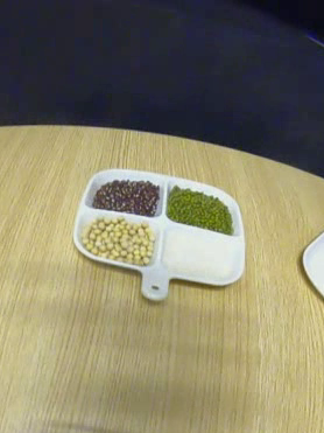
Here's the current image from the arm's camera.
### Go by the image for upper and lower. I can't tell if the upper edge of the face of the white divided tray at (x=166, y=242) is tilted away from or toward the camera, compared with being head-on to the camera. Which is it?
Away from the camera.

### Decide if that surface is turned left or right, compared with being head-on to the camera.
Right.

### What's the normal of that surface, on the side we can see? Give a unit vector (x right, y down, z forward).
x=0.12, y=-0.68, z=-0.72

